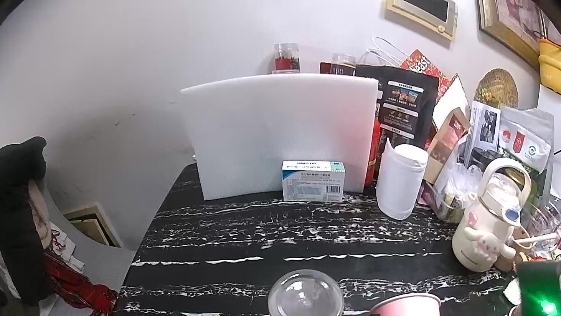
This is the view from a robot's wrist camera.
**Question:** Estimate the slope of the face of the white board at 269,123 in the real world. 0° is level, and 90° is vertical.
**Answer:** 87 degrees.

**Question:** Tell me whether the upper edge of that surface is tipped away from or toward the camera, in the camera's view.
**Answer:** Toward.

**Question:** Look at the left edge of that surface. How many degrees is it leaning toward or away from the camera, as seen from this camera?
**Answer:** 3 degrees away.

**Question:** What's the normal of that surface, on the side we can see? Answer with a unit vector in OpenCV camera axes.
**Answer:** x=-0.02, y=0.46, z=-0.89

